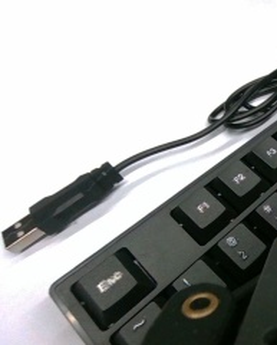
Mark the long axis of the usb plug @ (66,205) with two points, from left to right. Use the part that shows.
(5,247) and (115,170)

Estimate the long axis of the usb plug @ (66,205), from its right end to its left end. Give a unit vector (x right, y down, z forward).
(-0.77, 0.63, -0.06)

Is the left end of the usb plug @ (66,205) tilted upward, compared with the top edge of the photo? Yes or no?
No.

